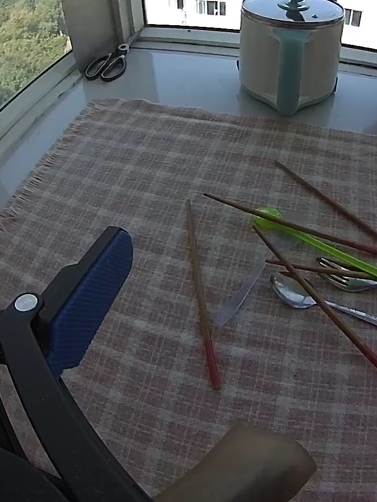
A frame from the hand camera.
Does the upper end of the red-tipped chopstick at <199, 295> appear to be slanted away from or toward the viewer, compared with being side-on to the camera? away from the viewer
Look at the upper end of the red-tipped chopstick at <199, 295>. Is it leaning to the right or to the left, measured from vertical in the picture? to the left
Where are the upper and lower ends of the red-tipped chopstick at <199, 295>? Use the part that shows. <187, 199> and <217, 389>
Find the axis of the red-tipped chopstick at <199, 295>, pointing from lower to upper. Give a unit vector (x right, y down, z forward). x=-0.08, y=-0.85, z=0.52
